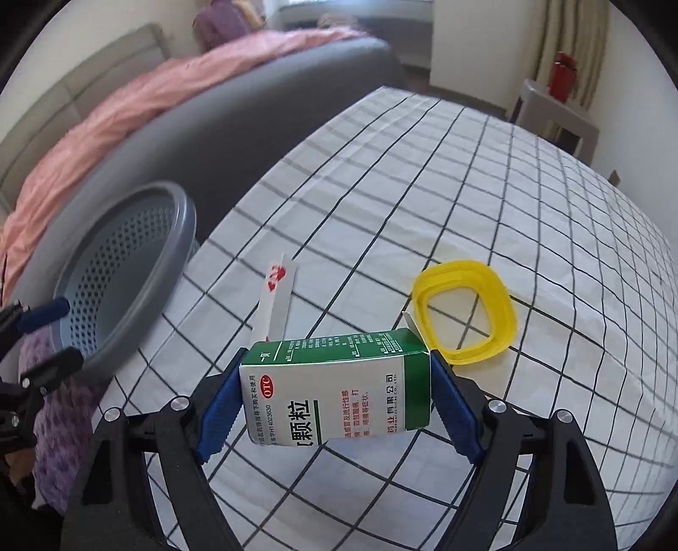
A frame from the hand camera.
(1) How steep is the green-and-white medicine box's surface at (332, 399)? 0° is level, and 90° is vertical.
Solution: 23 degrees
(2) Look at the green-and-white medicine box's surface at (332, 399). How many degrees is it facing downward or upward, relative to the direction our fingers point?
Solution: 22 degrees upward
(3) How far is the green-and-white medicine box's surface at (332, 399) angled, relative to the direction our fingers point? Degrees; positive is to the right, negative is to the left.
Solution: 1
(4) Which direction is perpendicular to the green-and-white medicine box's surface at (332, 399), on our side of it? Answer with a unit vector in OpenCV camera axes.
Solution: (0.01, -0.16, -0.99)
